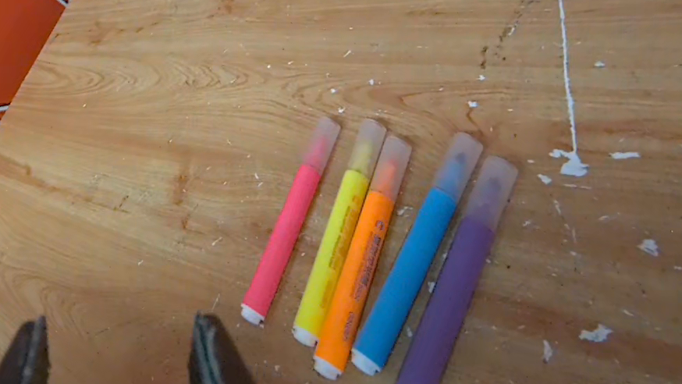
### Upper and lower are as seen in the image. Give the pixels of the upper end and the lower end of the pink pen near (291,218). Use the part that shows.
(331,119) and (249,322)

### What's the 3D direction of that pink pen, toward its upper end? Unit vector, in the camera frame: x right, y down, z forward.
[0.37, -0.88, 0.30]

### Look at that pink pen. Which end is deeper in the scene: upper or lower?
Upper

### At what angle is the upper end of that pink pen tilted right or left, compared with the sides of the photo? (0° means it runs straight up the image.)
Right by 22 deg

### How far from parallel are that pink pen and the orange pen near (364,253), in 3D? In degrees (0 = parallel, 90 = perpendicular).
2 deg

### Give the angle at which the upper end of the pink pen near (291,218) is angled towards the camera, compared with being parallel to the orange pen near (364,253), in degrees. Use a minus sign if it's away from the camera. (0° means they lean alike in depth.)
2

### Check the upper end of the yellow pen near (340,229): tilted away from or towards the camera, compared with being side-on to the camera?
Away

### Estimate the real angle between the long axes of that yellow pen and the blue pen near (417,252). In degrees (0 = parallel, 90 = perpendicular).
9 deg

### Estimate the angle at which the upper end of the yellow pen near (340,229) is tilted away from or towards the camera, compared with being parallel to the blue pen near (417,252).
Away by 5 deg

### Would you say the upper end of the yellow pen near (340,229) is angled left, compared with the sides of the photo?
No

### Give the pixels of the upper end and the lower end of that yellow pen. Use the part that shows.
(375,121) and (302,343)

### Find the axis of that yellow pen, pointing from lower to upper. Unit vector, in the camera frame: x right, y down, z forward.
[0.34, -0.88, 0.34]

